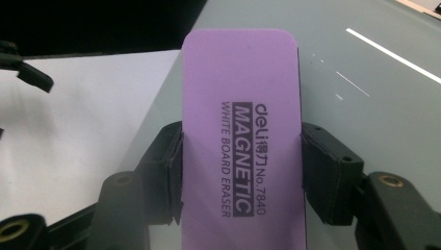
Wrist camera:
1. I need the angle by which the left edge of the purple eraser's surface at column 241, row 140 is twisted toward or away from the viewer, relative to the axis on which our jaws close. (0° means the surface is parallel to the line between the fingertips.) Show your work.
Normal (right, down, forward): x=-0.01, y=-0.08, z=-1.00
Line between the fingertips: x=1.00, y=0.01, z=0.01
Result: Away from the viewer by 1°
